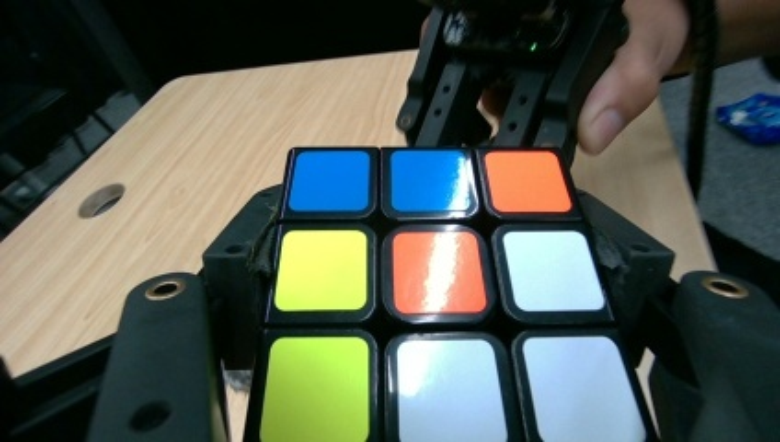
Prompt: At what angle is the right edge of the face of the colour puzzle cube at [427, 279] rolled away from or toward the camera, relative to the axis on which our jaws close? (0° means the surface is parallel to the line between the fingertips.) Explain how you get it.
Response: Normal (right, down, forward): x=-0.01, y=-0.55, z=-0.84
Line between the fingertips: x=1.00, y=0.01, z=0.00
Result: 1° toward the camera.

